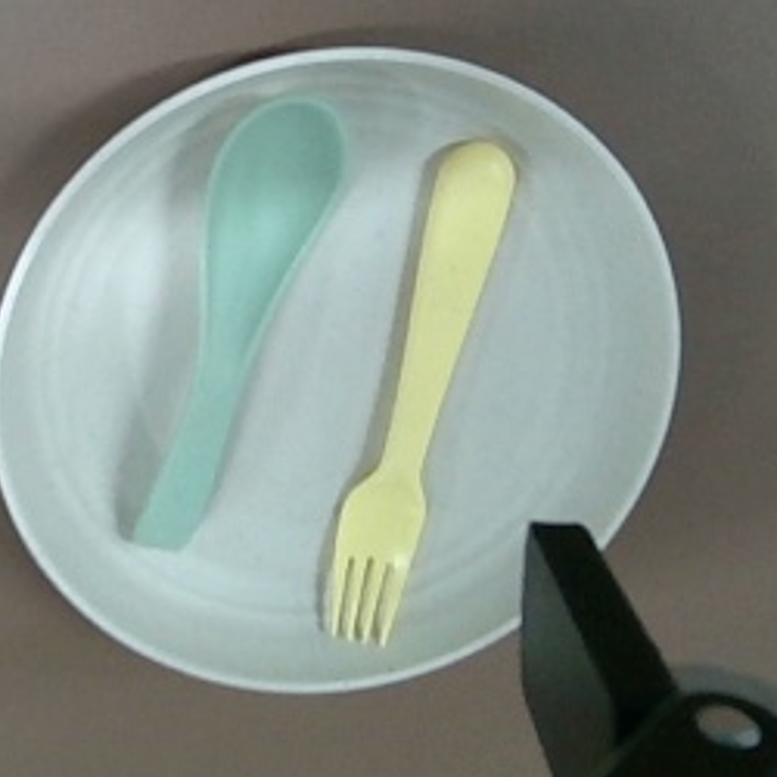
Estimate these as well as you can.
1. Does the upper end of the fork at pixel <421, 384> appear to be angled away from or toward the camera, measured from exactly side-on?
toward the camera
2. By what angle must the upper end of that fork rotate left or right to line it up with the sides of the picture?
turn it left by 15 deg
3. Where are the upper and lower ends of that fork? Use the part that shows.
<486, 141> and <350, 641>
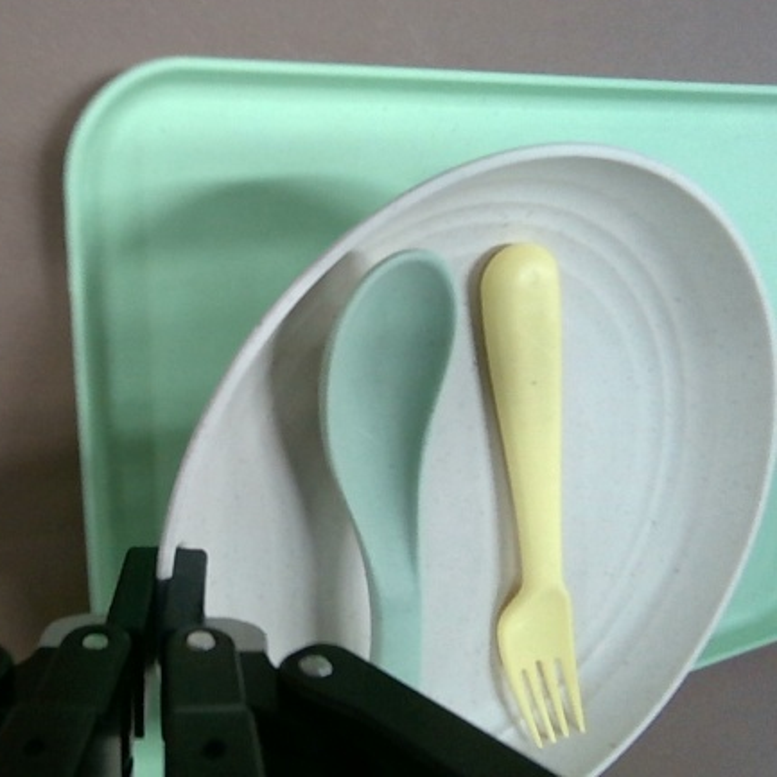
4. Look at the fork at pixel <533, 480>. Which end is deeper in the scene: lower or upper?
the lower end
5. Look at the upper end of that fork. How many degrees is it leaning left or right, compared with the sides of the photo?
left by 4 deg
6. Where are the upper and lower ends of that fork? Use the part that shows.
<517, 244> and <549, 747>
